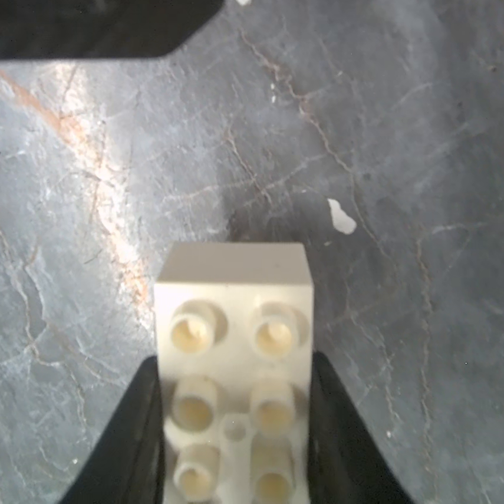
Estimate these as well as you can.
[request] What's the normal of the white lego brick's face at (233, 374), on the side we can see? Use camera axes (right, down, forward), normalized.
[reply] (-0.01, 0.35, -0.94)
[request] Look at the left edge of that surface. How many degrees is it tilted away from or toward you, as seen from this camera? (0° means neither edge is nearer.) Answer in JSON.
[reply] {"direction": "away", "degrees": 4}
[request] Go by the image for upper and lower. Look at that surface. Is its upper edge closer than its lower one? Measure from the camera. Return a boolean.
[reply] true
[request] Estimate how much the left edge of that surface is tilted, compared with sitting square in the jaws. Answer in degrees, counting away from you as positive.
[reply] 3
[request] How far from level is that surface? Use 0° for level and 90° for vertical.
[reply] 5°
